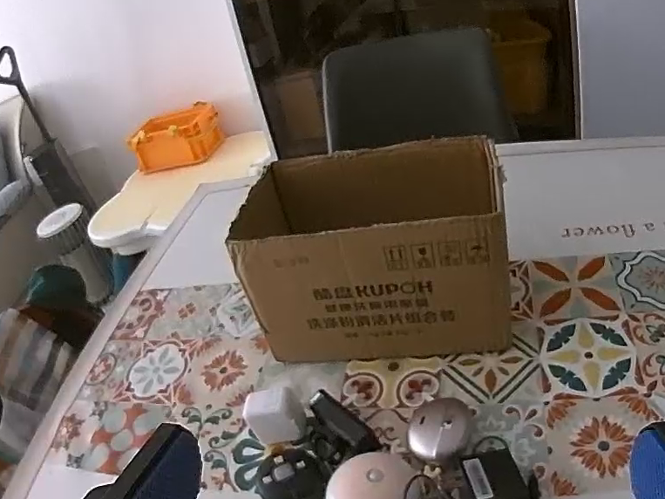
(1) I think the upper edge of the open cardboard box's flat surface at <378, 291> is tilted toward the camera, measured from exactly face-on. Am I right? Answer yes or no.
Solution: Yes
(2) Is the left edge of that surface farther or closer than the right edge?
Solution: Farther
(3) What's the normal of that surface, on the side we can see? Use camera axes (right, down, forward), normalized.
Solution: [-0.18, 0.61, -0.77]
